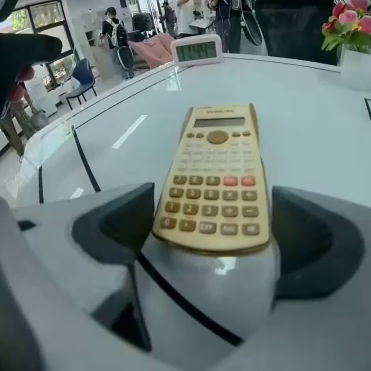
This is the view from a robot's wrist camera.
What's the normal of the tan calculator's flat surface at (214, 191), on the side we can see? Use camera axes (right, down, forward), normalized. [-0.24, -0.46, -0.86]
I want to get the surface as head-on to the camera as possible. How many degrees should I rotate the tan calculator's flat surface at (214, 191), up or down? turn it down by 25 degrees
